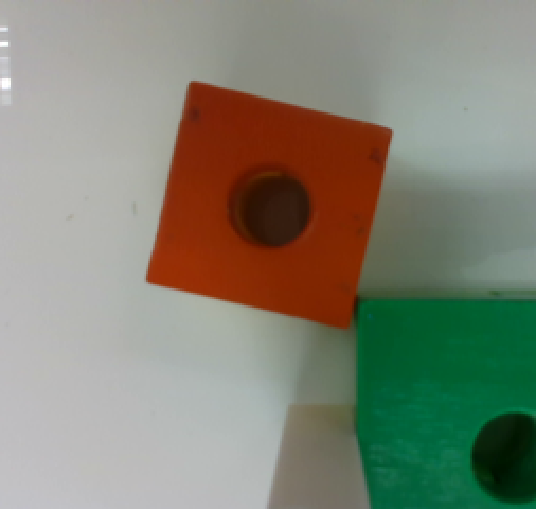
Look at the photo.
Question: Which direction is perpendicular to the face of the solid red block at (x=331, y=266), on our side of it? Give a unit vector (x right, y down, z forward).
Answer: x=-0.10, y=-0.03, z=-0.99

